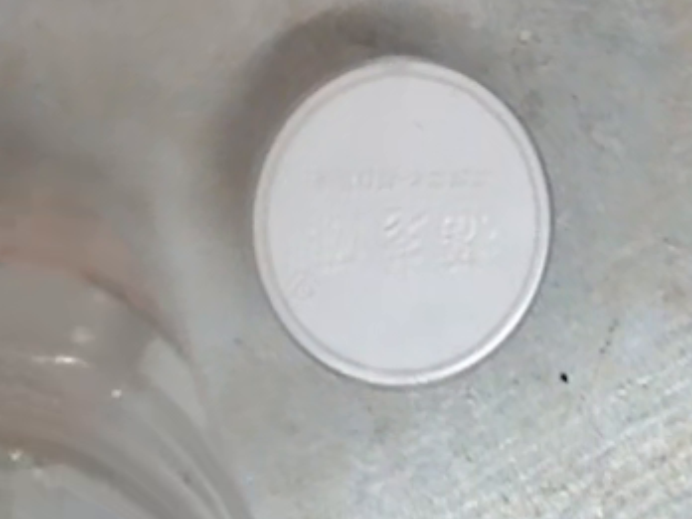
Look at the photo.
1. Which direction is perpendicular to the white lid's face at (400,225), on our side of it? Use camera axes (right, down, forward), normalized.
x=0.14, y=0.21, z=-0.97
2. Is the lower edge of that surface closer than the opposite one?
nope
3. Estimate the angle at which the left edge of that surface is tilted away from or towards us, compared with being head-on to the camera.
11 deg towards
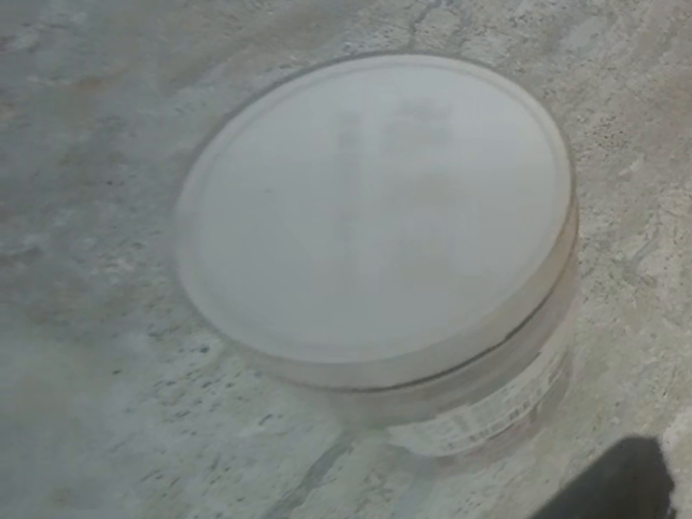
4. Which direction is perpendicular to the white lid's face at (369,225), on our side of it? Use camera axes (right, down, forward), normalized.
x=-0.16, y=-0.31, z=-0.94
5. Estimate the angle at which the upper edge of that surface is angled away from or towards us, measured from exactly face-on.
20 deg away
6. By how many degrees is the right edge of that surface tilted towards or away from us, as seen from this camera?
9 deg towards
